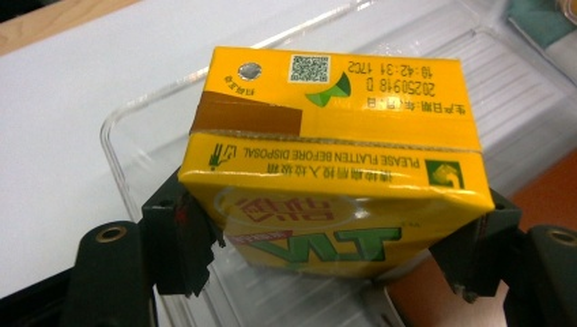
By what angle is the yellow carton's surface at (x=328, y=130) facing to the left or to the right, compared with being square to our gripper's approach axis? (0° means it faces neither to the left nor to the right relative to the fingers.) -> 3 deg left
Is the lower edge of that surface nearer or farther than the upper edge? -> nearer
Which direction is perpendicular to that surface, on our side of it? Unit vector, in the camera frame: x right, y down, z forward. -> [-0.03, -0.43, -0.90]
